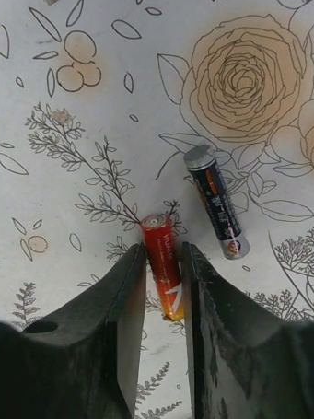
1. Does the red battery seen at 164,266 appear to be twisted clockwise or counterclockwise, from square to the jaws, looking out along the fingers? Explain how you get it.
Ends: upper 154,214; lower 175,320
Axis, lower to upper (right, down, forward): [-0.18, -0.90, -0.39]
Fingers: [0.01, -0.78, 0.63]
Result: counterclockwise
